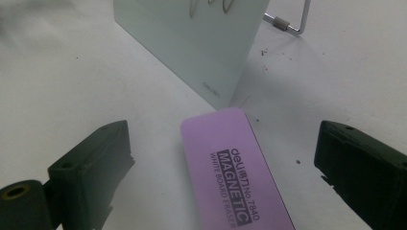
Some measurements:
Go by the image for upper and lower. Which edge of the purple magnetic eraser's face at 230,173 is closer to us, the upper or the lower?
Lower.
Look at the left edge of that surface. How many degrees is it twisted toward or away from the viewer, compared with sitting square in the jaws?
Away by 6 deg.
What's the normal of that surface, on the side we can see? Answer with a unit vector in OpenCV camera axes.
x=-0.10, y=-0.54, z=-0.84
